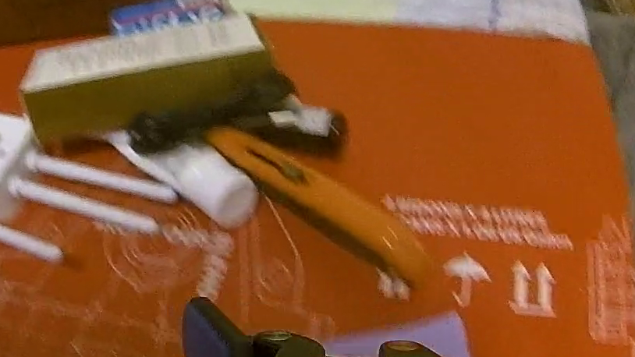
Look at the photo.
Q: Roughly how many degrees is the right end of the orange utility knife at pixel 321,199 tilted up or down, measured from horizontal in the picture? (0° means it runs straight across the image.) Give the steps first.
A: Ends: right 430,272; left 209,128
Result: 33 deg down
